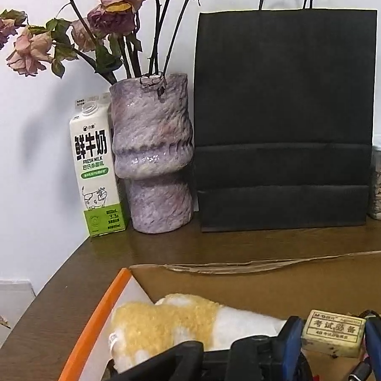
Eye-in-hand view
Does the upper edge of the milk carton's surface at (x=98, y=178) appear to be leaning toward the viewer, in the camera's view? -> yes
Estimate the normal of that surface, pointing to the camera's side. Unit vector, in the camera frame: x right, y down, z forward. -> (0.01, 0.25, -0.97)
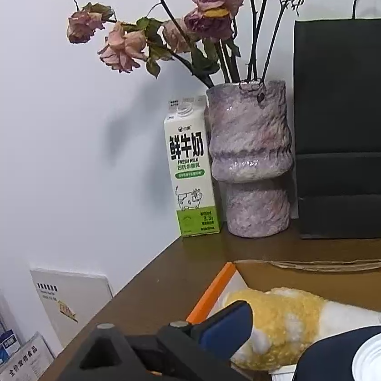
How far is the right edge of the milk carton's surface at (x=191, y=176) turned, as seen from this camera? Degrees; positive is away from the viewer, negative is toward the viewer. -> -15
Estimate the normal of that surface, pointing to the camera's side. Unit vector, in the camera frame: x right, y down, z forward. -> (-0.25, 0.22, -0.94)
